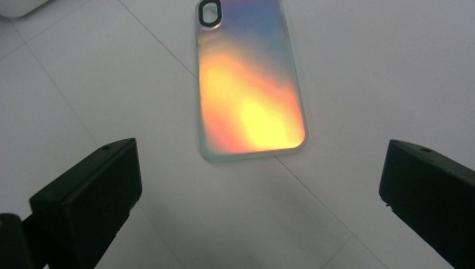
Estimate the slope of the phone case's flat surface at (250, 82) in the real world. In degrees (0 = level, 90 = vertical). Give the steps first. Normal (right, down, forward): x=-0.06, y=-0.34, z=-0.94
Up: x=-0.08, y=-0.33, z=-0.94
Result: 1°
